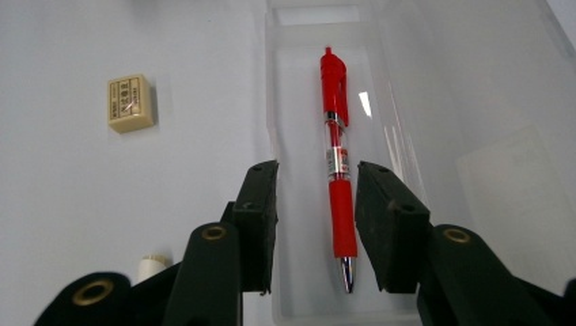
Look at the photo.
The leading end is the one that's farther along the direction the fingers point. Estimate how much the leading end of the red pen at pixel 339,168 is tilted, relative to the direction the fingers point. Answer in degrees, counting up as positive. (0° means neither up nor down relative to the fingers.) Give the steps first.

Ends: upper 331,47; lower 346,292
Axis, lower to upper (right, down, forward): (0.01, -0.92, 0.40)
Fingers: (-0.01, -0.31, 0.95)
Result: 49

